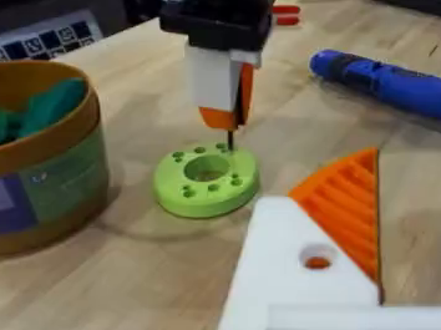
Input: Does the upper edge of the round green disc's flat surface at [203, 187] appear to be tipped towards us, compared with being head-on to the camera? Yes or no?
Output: No
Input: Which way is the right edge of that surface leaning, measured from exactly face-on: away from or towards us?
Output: Towards
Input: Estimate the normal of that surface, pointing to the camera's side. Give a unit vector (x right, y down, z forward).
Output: (-0.11, -0.78, -0.62)
